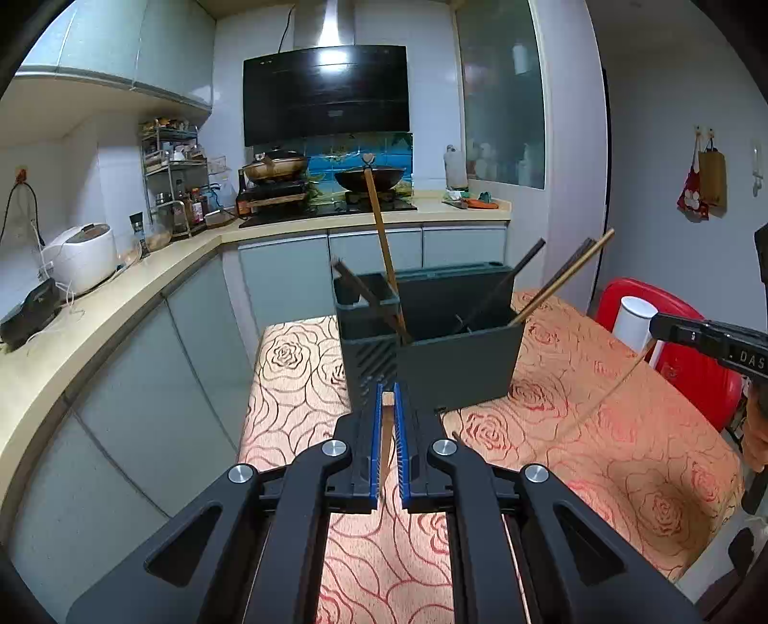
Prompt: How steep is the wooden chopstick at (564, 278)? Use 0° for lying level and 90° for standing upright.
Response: 52°.

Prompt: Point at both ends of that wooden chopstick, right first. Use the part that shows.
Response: (614, 229) and (510, 325)

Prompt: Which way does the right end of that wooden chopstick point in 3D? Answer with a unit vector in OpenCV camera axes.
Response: x=0.54, y=-0.61, z=-0.58

